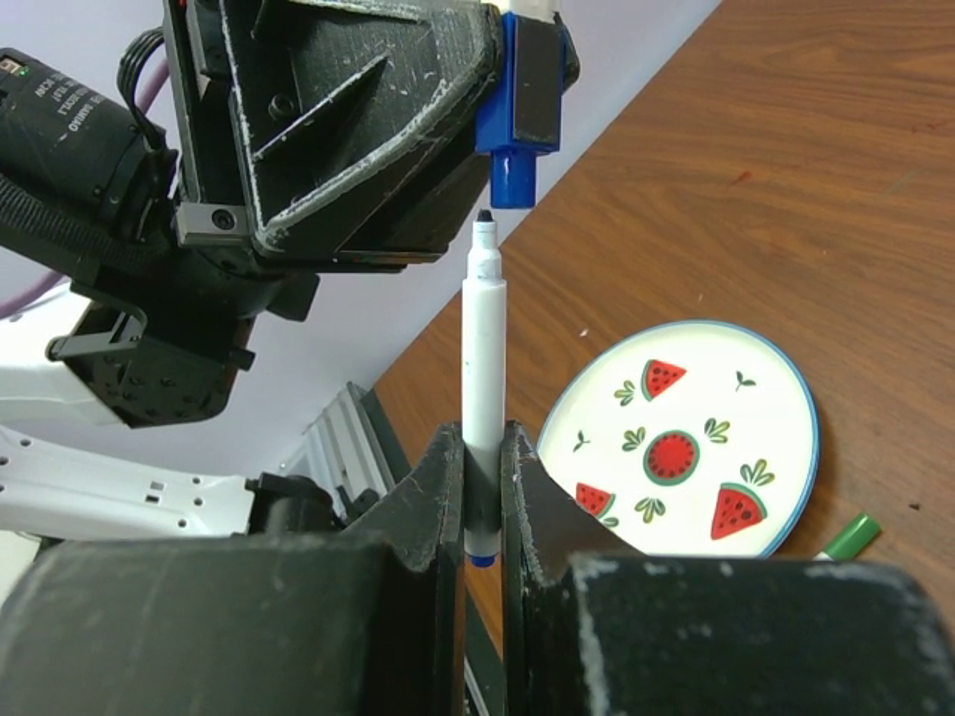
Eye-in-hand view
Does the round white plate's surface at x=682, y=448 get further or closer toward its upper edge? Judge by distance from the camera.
Further.
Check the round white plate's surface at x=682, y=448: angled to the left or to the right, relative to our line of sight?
Left.
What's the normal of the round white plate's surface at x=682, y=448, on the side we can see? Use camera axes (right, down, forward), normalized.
(-0.65, -0.49, -0.58)
